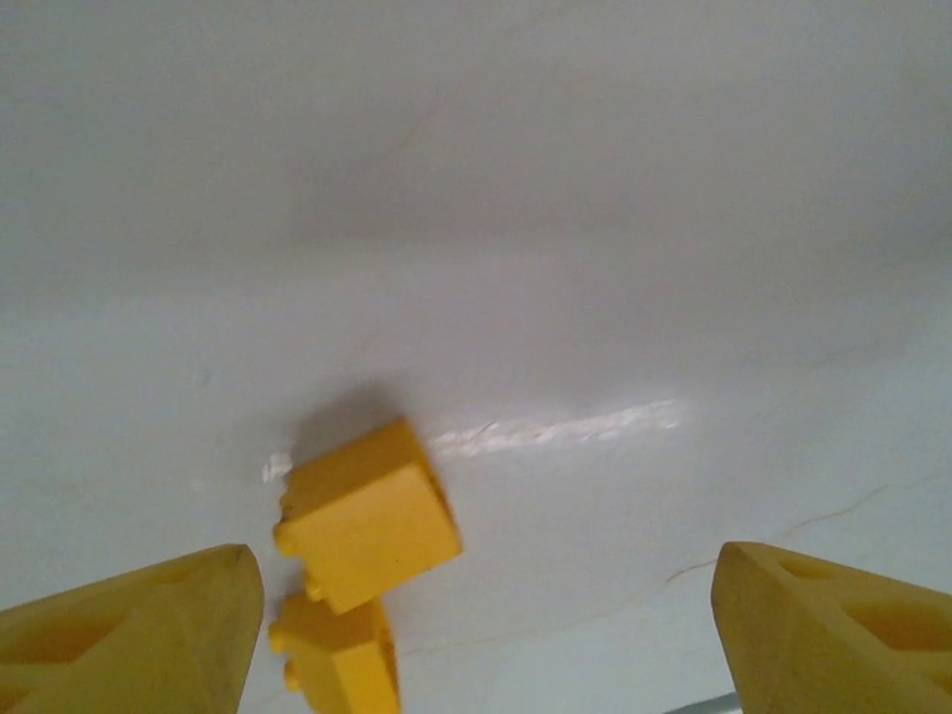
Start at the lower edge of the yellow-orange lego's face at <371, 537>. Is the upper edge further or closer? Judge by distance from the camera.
Closer.
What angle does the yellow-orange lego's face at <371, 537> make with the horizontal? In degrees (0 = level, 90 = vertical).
1 deg.
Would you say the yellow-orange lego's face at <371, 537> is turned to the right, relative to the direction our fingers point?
Yes.
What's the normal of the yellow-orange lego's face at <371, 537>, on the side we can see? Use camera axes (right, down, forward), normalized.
[0.21, 0.25, -0.94]
